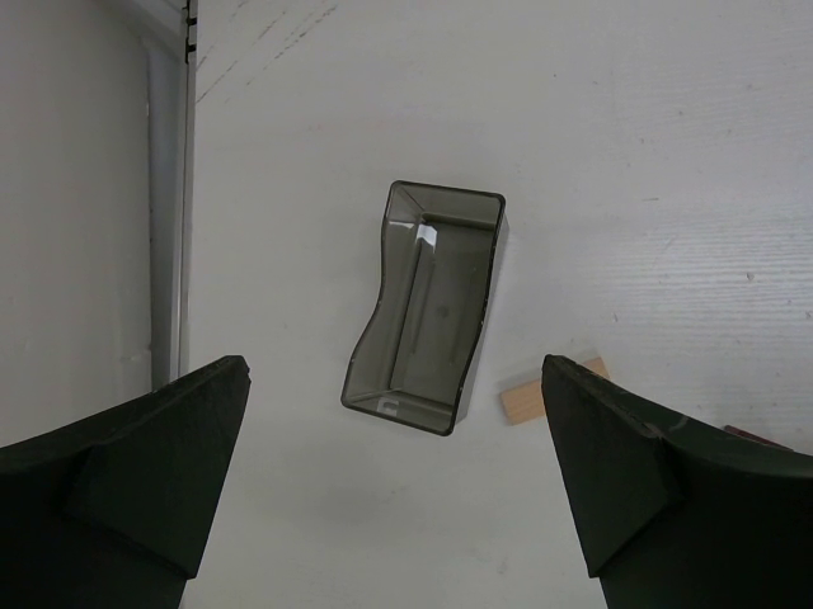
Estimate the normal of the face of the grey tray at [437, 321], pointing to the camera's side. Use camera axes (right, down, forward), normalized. x=-0.31, y=-0.10, z=-0.94
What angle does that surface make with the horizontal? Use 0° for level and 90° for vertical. 0 degrees
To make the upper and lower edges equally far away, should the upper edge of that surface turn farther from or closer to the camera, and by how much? turn it 4 degrees closer to the camera
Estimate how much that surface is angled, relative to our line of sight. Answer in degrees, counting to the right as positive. -15
